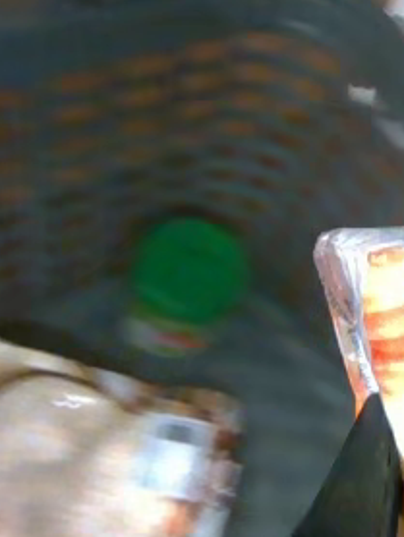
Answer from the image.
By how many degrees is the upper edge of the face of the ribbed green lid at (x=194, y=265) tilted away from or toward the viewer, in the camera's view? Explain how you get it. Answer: Normal (right, down, forward): x=0.17, y=-0.44, z=-0.88
Result: 27° away
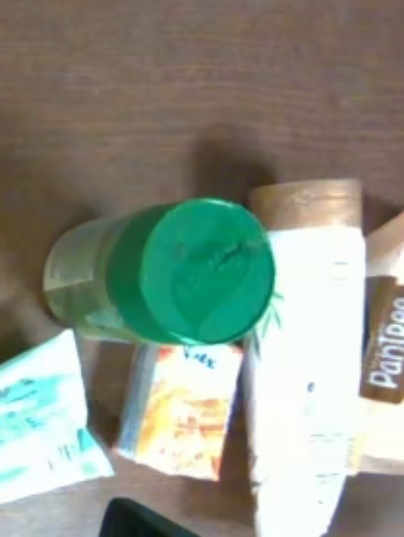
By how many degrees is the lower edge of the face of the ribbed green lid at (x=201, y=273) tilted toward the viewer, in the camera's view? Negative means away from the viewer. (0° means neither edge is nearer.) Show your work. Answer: Normal (right, down, forward): x=0.64, y=-0.05, z=-0.77
Result: 3
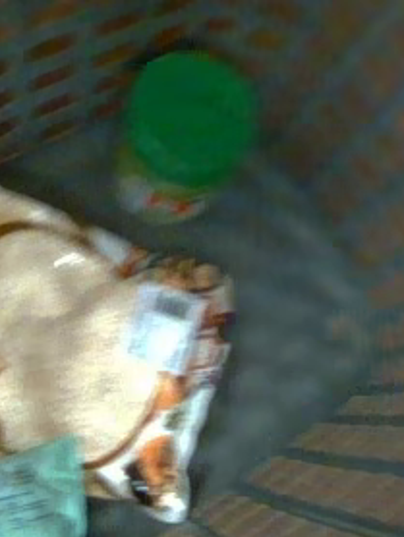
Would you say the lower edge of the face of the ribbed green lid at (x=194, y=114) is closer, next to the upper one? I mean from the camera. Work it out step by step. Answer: Normal (right, down, forward): x=0.23, y=-0.24, z=-0.94
Result: yes
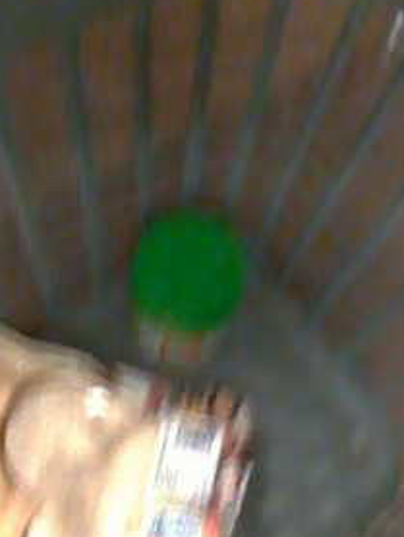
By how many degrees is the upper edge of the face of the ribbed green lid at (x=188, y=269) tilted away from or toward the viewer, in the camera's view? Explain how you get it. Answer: Normal (right, down, forward): x=0.10, y=-0.41, z=-0.91
Result: 24° away
